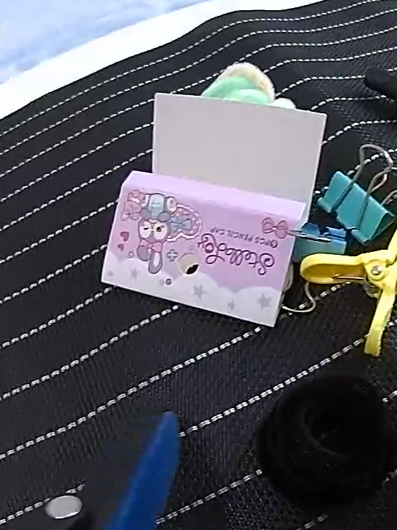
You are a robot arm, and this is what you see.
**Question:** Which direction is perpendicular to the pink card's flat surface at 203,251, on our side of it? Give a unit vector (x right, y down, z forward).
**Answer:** x=-0.32, y=-0.02, z=-0.95

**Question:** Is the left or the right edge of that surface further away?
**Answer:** Left

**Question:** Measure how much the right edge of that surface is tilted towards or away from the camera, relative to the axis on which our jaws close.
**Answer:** 8 degrees towards

